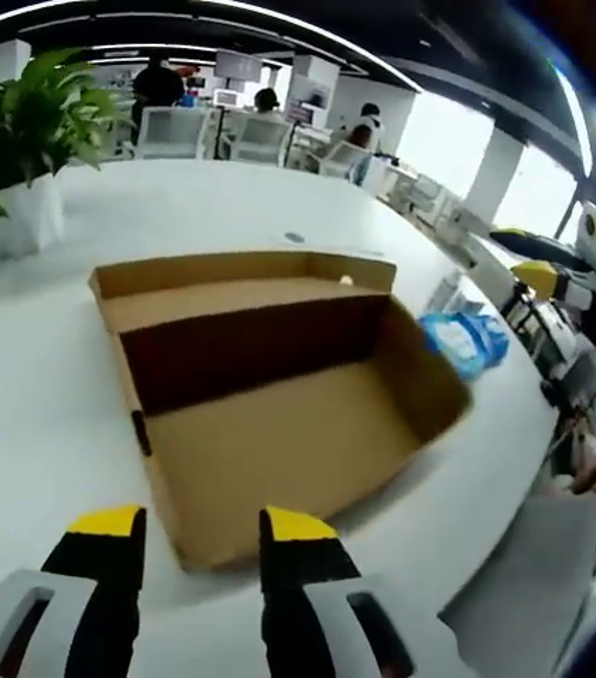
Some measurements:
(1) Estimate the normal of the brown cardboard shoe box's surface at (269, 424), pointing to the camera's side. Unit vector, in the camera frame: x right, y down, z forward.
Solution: [0.35, -0.65, -0.68]
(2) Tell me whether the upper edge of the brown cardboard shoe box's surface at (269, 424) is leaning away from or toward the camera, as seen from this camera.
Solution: away
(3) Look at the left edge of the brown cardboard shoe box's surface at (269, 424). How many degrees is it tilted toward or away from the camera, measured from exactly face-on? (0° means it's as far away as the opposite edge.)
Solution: 19° toward
